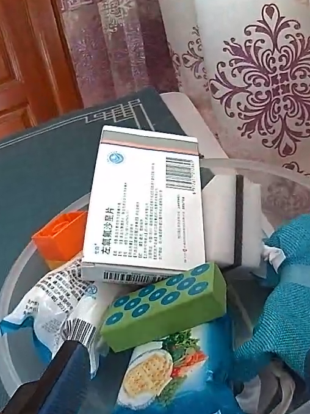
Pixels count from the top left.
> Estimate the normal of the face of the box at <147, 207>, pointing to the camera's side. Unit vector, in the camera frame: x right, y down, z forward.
[0.17, -0.57, -0.80]
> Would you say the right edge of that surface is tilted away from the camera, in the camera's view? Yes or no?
yes
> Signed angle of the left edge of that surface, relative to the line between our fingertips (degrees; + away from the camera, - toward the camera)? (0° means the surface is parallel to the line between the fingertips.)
-14
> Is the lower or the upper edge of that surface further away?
upper
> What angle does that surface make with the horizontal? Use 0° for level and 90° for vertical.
30 deg
